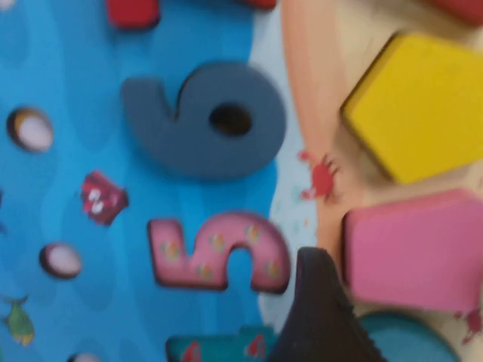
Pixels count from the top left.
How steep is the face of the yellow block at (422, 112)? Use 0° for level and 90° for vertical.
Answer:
1°.
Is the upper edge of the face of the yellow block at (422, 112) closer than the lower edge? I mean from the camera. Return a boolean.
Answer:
True
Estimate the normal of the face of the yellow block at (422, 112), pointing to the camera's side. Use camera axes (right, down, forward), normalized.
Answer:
[-0.08, 0.32, -0.94]
